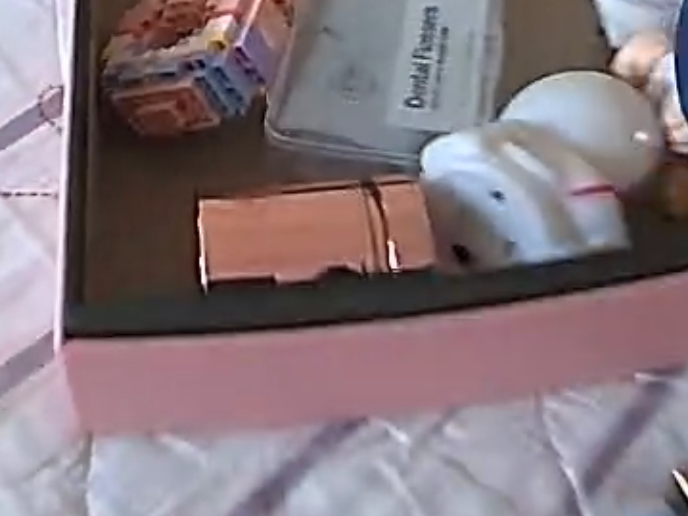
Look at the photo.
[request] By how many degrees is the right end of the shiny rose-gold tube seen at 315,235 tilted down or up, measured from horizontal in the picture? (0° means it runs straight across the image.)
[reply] up by 5°
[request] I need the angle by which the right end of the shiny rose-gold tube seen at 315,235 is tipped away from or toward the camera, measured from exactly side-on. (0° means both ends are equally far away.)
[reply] away from the camera by 8°
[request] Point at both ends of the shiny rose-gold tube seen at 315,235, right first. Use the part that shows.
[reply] 432,222 and 197,244
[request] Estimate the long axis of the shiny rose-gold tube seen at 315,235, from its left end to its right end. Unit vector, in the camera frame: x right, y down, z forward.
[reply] [0.98, -0.09, 0.16]
